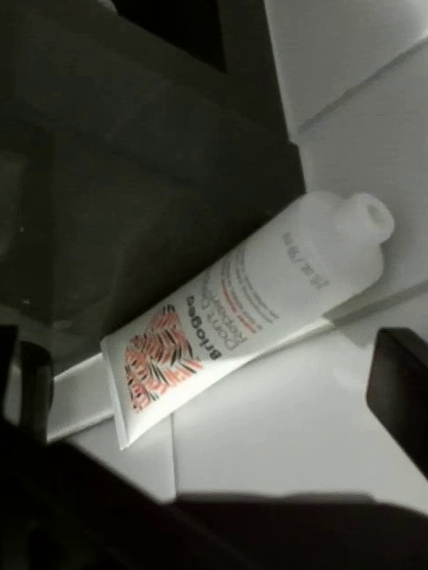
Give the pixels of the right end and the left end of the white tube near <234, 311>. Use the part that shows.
<388, 207> and <94, 407>

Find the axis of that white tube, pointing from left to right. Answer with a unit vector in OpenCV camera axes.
x=0.60, y=-0.46, z=-0.65

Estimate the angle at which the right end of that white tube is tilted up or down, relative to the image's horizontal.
up by 34 degrees

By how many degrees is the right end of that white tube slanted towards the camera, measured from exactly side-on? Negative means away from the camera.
44

